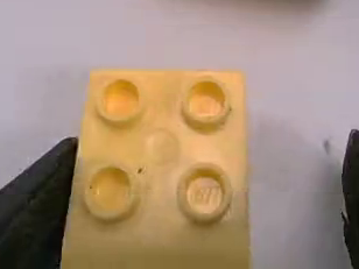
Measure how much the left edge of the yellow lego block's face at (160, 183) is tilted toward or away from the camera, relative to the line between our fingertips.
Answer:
toward by 3 degrees
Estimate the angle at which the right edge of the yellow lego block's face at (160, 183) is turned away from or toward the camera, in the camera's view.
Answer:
toward by 3 degrees
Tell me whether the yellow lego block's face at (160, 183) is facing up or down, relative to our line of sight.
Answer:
up
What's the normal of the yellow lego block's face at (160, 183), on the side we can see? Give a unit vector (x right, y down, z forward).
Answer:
(-0.01, -0.24, -0.97)
